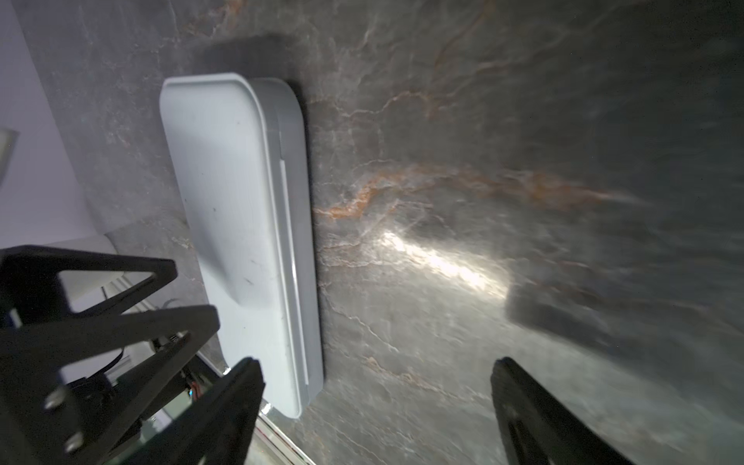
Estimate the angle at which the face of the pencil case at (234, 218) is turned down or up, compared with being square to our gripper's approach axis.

5° up

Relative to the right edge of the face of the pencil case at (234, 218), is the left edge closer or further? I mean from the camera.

further

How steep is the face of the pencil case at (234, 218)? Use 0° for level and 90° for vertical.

0°

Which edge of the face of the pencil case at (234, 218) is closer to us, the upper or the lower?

upper

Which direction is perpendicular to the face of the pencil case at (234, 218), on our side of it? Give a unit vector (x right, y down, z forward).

(-0.50, 0.34, -0.80)

